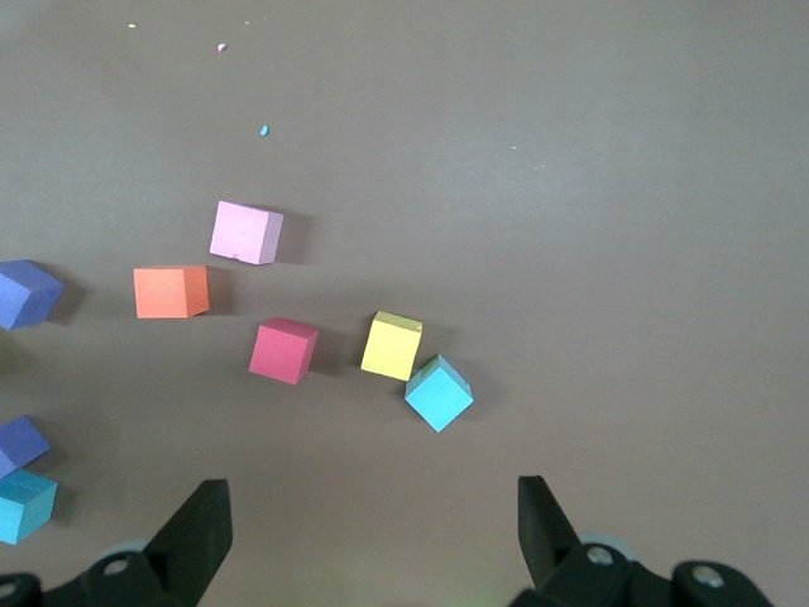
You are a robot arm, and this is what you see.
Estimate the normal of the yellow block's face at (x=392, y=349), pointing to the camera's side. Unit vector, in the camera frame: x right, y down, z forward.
[-0.10, 0.15, -0.98]
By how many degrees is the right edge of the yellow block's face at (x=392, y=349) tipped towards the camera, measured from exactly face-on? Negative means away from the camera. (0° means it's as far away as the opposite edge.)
7
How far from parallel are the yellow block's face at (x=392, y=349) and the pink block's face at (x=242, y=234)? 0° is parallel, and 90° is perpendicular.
1°
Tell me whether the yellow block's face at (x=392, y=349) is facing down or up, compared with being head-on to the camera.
down
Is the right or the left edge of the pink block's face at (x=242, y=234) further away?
left
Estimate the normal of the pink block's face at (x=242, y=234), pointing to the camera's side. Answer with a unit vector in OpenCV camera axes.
[-0.08, 0.16, -0.98]
